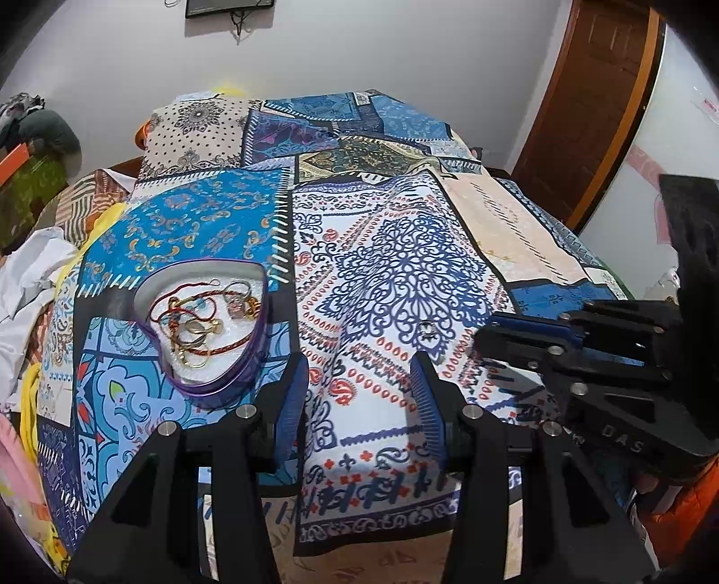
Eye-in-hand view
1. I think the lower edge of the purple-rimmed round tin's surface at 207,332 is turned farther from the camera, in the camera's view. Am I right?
no
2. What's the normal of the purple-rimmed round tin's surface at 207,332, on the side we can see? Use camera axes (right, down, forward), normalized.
(0.21, -0.66, -0.72)
